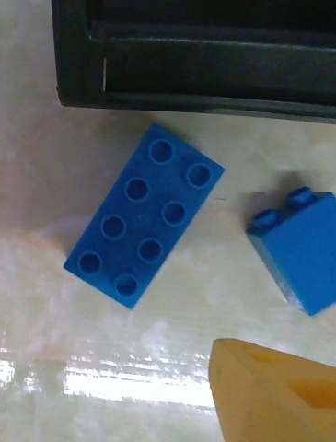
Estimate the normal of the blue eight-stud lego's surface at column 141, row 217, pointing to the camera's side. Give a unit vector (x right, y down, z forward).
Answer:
[0.19, 0.10, -0.98]
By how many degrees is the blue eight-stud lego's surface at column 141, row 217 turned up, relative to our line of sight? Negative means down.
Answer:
-5
